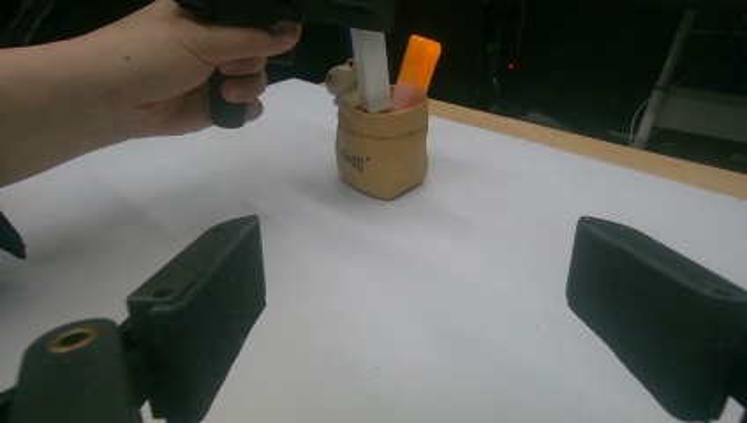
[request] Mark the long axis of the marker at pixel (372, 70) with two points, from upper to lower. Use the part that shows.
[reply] (365, 26) and (378, 111)
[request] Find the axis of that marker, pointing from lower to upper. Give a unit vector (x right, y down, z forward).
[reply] x=-0.15, y=-0.86, z=-0.49
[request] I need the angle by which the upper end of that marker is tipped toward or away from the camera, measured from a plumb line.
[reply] Away from the camera by 5°
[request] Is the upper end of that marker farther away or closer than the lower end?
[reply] Closer
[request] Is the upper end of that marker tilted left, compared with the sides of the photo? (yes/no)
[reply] Yes
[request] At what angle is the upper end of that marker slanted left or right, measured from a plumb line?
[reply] Left by 7°
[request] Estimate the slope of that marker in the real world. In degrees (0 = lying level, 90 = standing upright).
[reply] 82°
